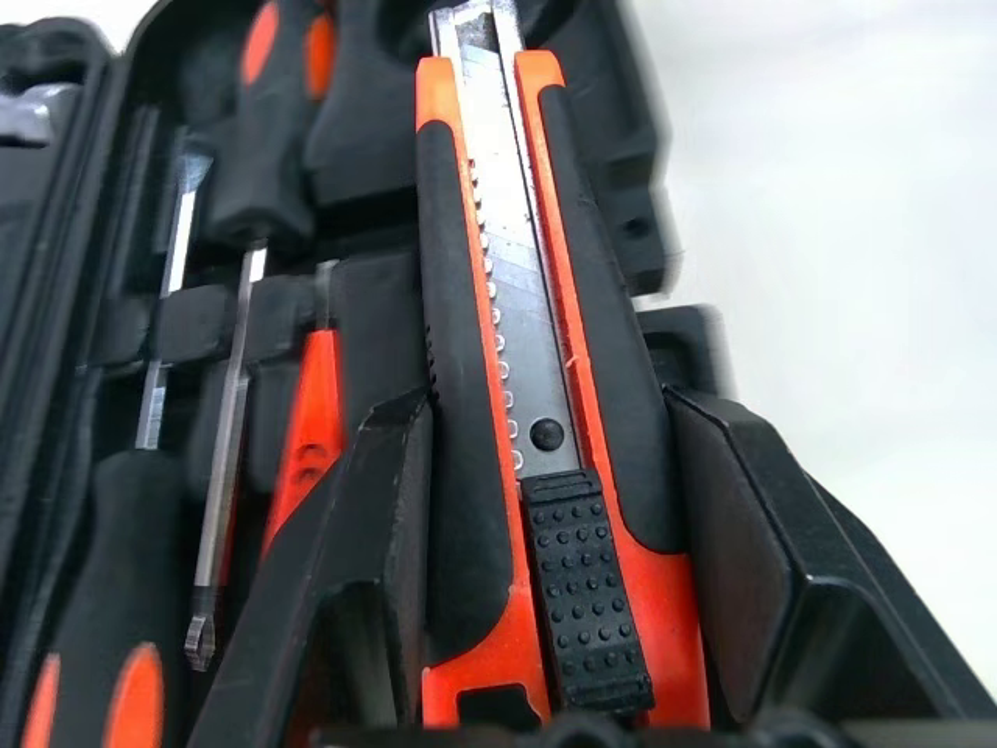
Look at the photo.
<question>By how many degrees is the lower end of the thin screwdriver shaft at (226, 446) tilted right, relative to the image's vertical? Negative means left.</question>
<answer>-7</answer>
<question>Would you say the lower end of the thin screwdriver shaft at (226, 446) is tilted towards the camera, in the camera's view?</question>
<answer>yes</answer>
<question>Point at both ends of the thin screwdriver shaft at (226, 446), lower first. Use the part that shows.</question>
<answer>(197, 671) and (253, 240)</answer>
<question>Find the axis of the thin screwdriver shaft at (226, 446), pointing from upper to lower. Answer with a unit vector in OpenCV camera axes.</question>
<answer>(0.03, 0.93, -0.37)</answer>
